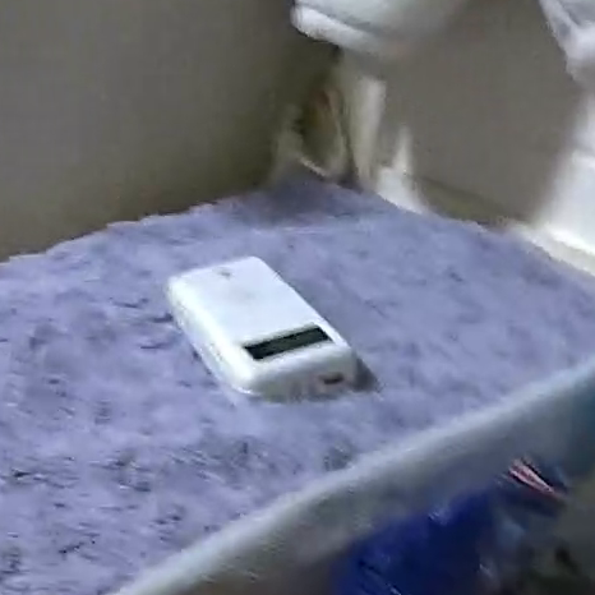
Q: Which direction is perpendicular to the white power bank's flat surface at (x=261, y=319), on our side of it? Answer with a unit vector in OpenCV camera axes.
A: [0.00, -0.89, -0.47]
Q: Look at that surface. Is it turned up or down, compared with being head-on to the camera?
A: Up
